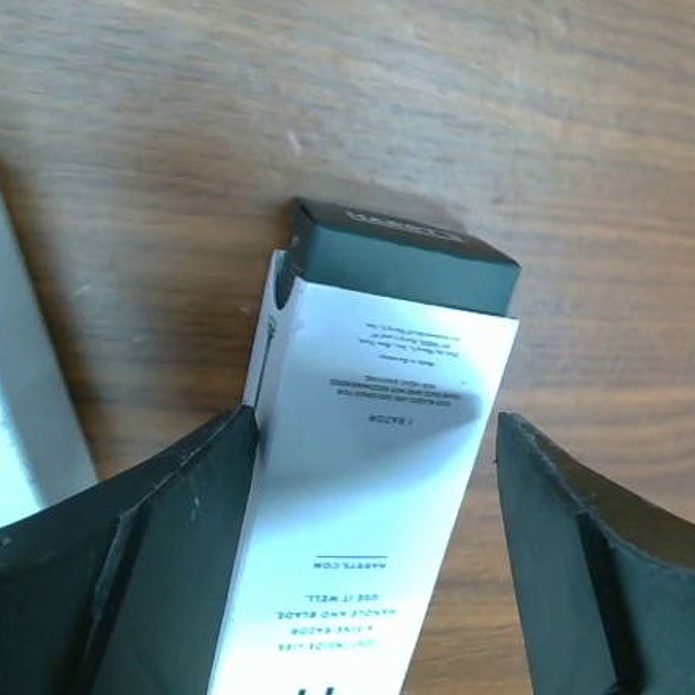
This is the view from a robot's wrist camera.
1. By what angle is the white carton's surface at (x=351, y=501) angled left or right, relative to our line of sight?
right by 16°
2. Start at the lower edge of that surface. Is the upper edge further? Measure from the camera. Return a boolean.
false
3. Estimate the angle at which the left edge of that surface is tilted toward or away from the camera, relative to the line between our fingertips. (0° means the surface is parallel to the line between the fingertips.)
toward by 17°
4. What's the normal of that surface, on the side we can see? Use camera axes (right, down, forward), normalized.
[0.21, 0.34, -0.92]
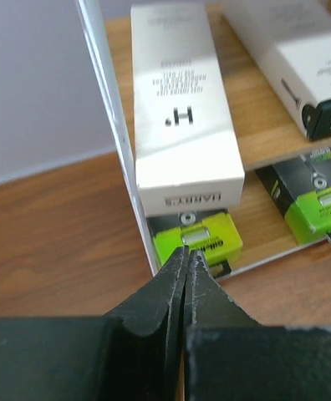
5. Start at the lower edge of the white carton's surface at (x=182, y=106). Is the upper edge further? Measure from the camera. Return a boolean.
true
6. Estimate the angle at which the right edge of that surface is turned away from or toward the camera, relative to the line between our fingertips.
away by 1°
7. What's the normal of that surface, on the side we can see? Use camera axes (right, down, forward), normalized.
[-0.08, -0.51, -0.86]
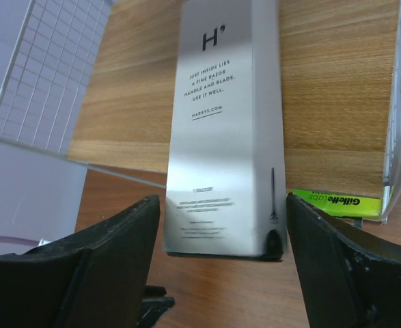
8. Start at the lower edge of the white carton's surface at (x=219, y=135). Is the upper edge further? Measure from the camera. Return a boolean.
true
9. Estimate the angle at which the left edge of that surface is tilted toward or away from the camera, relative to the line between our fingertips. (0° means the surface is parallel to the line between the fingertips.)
away by 31°
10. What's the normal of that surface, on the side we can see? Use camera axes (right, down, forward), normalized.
[-0.59, -0.22, -0.78]
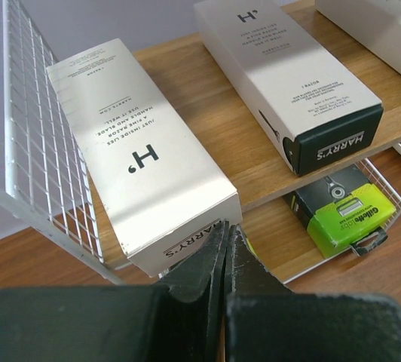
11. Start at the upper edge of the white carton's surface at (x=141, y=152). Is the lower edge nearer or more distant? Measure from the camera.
nearer
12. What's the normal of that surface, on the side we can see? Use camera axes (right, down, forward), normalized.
[-0.20, -0.55, -0.81]
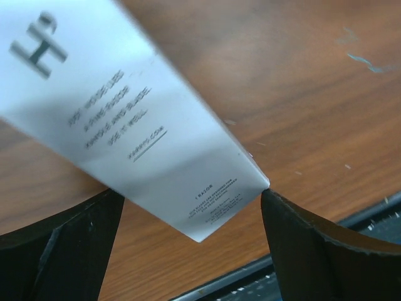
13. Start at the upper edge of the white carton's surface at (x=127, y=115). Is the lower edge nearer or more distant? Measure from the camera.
more distant
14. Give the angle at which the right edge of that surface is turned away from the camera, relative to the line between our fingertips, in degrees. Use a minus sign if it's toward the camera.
15
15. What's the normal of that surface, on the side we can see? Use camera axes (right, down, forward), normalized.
[0.26, 0.49, -0.83]
